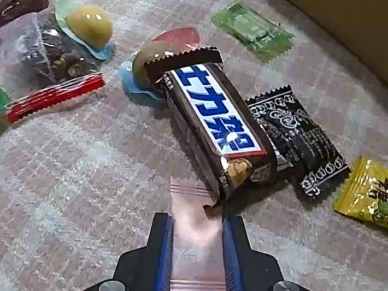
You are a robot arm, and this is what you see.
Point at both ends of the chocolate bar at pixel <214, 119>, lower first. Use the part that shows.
<251, 193> and <176, 46>
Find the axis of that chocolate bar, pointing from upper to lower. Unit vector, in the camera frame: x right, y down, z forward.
[0.35, 0.79, -0.50]
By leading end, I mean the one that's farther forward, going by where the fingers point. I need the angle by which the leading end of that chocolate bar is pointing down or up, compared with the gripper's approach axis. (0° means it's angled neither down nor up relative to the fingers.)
Up by 42°.
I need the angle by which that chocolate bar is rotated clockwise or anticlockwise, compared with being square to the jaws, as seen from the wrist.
Anticlockwise by 29°.
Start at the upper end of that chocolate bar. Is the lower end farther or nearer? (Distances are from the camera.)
Nearer.
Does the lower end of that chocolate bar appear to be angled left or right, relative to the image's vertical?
Right.
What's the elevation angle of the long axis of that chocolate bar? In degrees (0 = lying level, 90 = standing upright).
1°.
